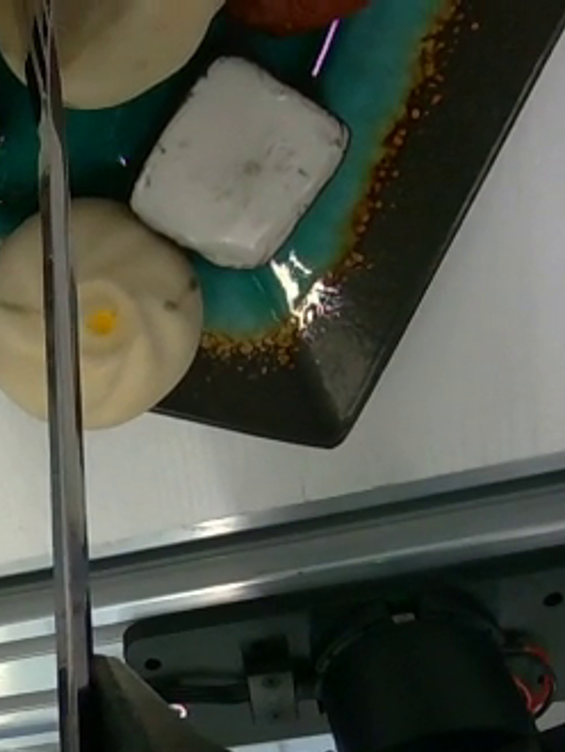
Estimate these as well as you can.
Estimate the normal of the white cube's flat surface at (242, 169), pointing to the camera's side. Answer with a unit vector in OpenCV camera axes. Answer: [0.15, 0.46, -0.88]
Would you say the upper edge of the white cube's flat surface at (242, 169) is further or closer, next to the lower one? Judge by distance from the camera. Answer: Closer
